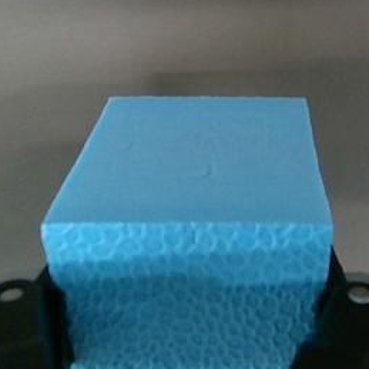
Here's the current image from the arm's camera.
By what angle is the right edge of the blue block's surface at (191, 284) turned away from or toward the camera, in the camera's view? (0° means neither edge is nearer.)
Toward the camera by 4 degrees.

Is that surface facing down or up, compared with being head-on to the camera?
Down.

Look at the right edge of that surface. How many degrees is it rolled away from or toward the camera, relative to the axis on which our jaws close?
Away from the camera by 1 degree.

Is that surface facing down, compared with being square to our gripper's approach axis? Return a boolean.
True

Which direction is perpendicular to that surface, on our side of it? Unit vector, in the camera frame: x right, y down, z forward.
x=-0.06, y=0.56, z=-0.82

